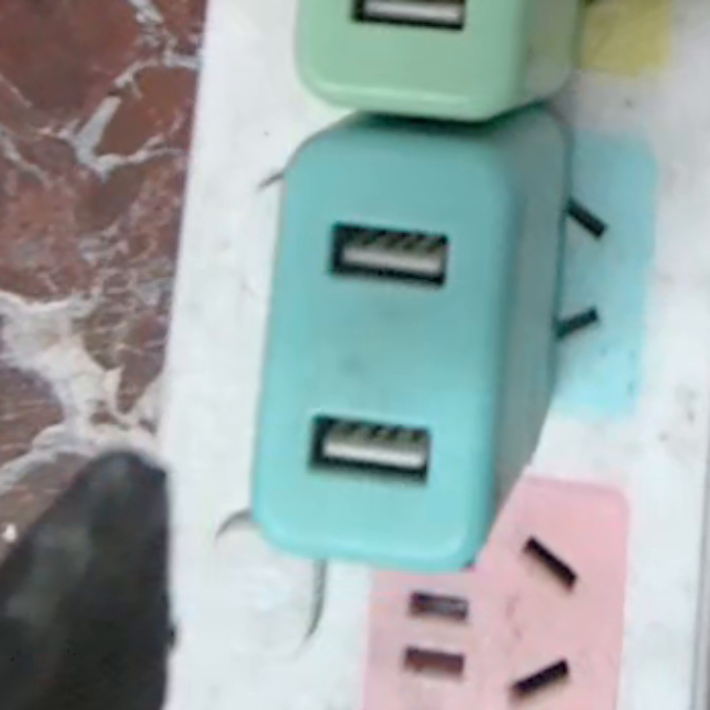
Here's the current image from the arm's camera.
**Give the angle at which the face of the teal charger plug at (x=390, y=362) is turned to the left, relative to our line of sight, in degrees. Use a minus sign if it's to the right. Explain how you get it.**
Normal (right, down, forward): (-0.24, 0.25, -0.94)
Result: 13

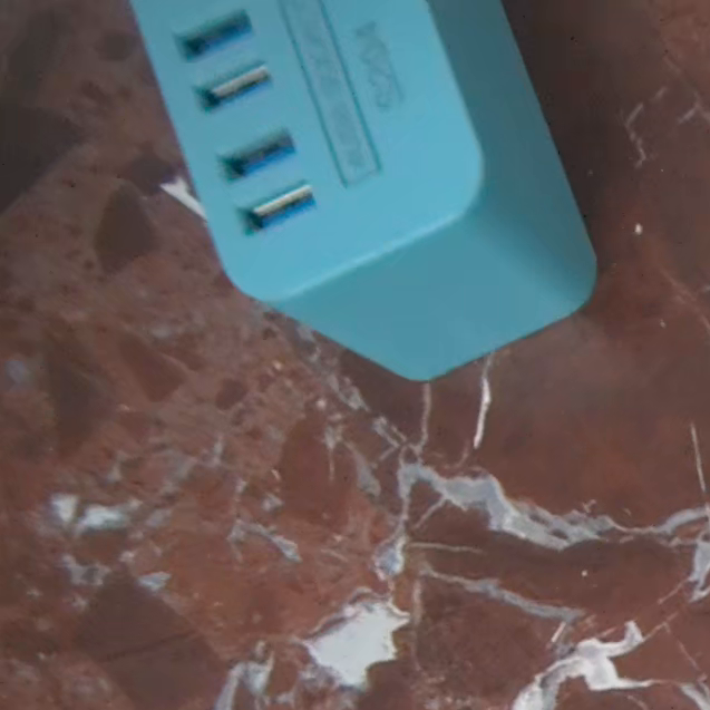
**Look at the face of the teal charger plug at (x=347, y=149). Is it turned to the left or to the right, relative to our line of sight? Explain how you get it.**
Normal (right, down, forward): (-0.67, -0.30, -0.68)
Result: left

